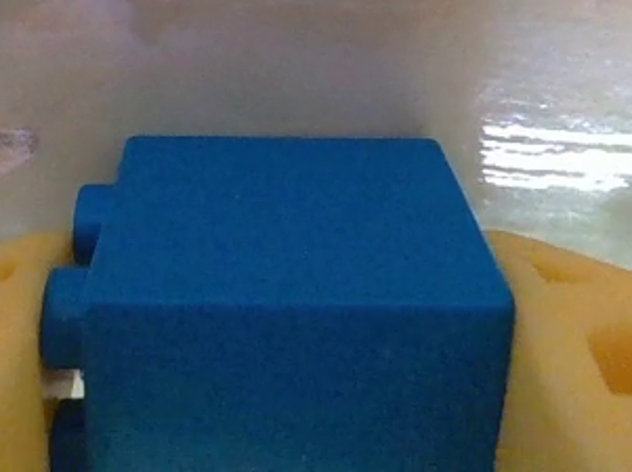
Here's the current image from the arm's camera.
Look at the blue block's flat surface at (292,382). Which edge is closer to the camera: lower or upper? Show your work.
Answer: Normal (right, down, forward): [0.10, 0.50, -0.86]
Result: Upper
